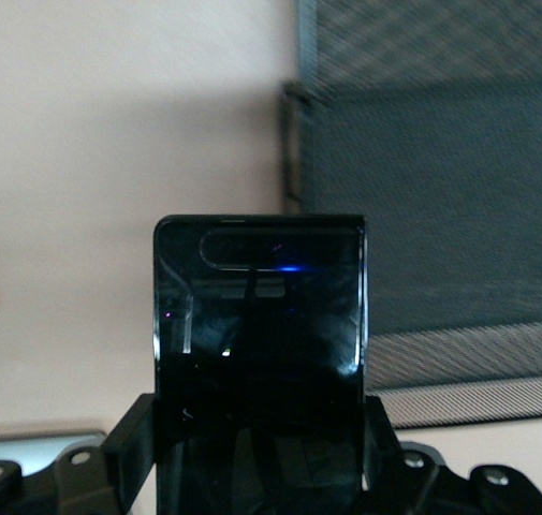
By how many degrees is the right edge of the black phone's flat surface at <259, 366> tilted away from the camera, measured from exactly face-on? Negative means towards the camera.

-6

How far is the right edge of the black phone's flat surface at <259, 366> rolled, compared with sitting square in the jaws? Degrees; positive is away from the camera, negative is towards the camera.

-2

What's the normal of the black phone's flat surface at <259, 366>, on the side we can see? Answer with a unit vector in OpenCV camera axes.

(-0.07, 0.03, -1.00)

